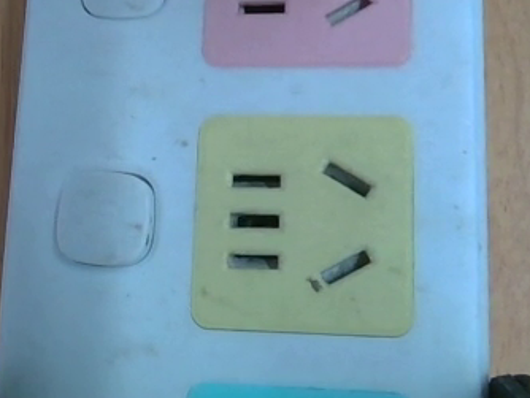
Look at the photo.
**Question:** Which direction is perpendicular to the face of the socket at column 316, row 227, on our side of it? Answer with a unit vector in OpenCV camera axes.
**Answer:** x=-0.05, y=-0.14, z=-0.99

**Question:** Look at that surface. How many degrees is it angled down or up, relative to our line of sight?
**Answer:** Up by 5 degrees.

